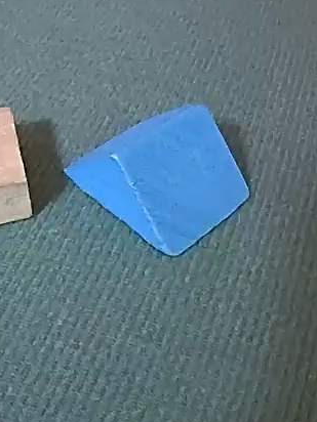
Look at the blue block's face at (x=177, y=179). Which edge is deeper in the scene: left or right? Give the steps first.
Normal (right, down, forward): [0.58, -0.05, -0.82]
Result: Right.

